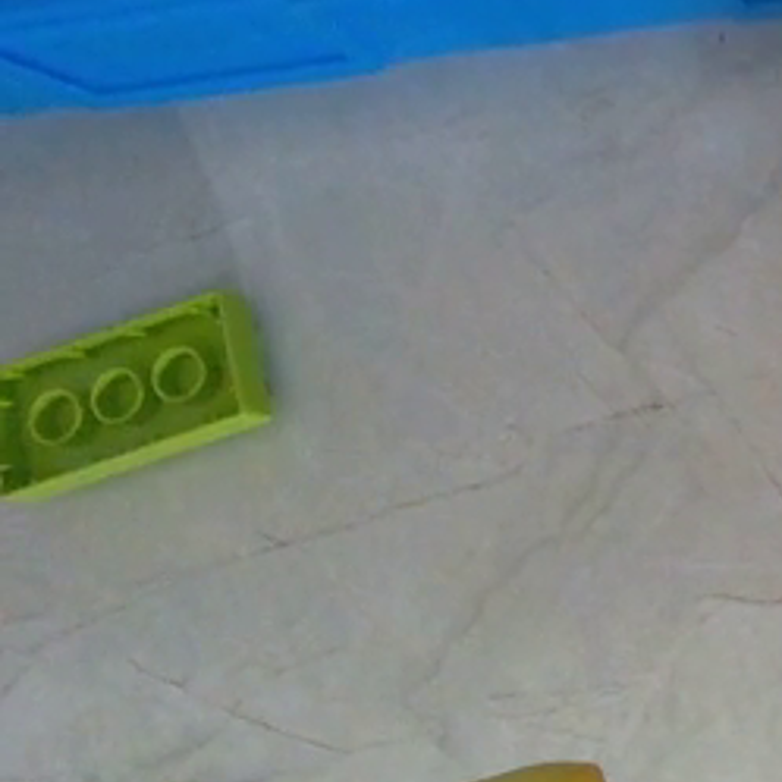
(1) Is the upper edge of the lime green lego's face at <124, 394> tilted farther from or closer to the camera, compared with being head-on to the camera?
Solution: farther
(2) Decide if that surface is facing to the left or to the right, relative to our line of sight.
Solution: left
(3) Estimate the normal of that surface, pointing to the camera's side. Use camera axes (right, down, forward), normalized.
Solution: x=-0.53, y=-0.14, z=-0.84
